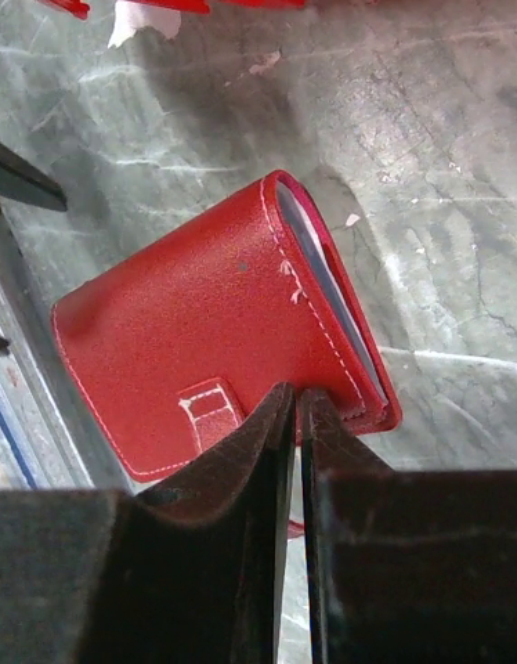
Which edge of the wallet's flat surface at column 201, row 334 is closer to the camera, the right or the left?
the right edge
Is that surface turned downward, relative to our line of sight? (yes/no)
yes
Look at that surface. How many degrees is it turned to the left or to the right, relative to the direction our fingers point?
27 degrees to the left
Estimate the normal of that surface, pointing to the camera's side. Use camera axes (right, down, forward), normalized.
(-0.50, 0.34, -0.80)
